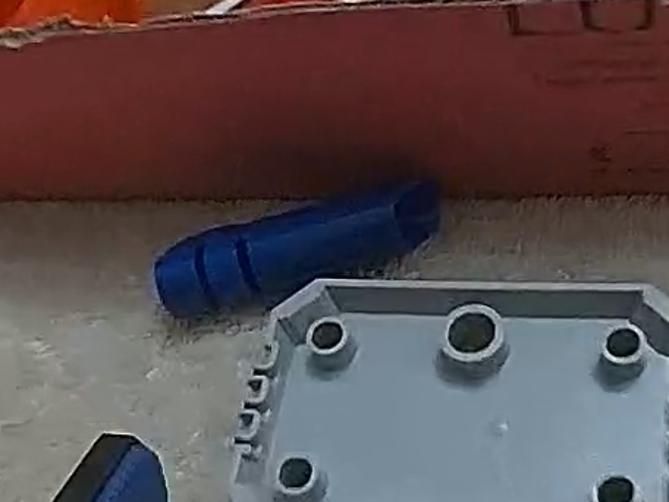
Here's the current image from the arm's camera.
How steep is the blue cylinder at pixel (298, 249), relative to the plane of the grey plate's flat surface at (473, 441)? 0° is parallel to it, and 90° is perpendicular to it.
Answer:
2 degrees
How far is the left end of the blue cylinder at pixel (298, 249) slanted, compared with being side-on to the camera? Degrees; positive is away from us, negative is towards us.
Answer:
8
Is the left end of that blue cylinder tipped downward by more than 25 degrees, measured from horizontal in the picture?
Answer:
no
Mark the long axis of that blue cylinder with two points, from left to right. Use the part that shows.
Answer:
(154, 291) and (443, 206)
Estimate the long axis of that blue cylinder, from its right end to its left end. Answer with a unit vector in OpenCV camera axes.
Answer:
[-0.96, 0.28, 0.10]
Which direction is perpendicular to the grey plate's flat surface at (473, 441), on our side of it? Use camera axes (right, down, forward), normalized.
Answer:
[-0.28, -0.58, -0.77]
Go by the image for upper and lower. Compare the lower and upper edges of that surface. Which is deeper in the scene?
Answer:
upper
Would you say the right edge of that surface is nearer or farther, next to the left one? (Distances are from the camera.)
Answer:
nearer
